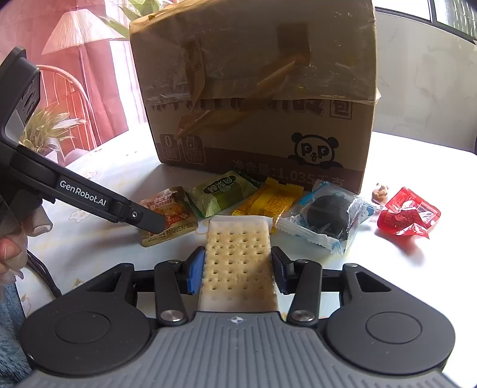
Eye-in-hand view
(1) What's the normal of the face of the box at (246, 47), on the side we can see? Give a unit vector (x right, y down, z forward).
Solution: [-0.48, 0.56, -0.68]
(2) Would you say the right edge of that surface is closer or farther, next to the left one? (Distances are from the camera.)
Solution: closer
